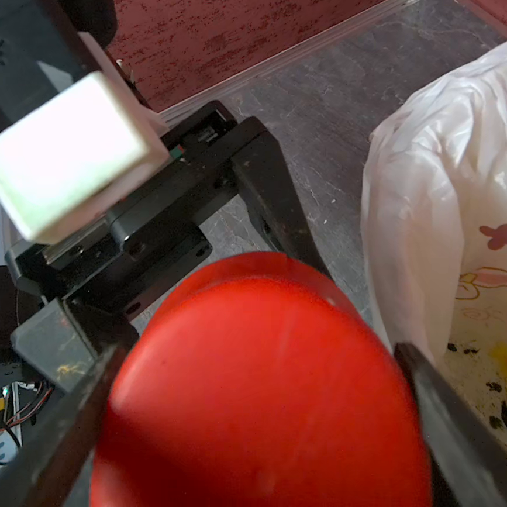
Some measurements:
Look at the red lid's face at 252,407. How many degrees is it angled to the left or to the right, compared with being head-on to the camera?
2° left
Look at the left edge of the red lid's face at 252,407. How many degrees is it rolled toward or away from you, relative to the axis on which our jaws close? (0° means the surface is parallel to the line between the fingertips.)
1° away
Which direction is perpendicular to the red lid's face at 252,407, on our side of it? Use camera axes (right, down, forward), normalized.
x=-0.03, y=0.03, z=-1.00
